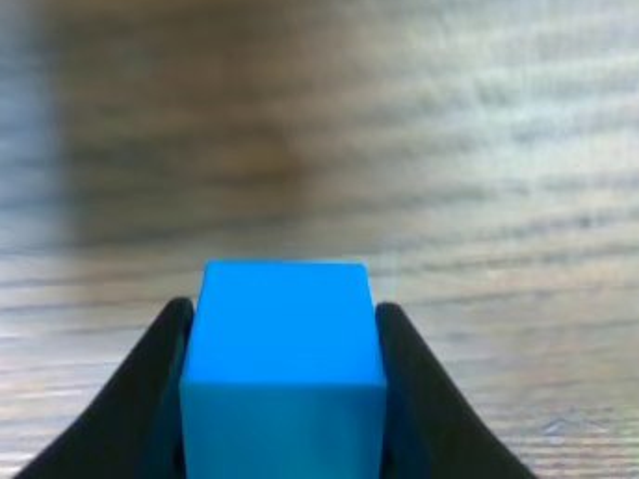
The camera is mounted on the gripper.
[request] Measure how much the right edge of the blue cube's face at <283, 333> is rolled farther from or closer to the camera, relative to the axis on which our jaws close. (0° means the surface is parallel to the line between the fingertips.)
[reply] 1° farther from the camera
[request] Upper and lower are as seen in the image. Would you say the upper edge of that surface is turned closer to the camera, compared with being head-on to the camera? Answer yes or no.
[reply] No
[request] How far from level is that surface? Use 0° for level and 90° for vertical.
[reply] 86°
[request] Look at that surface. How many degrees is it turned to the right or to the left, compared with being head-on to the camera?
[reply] 3° to the right
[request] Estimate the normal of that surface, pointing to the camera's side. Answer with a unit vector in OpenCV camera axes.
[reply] (0.07, -0.82, -0.57)
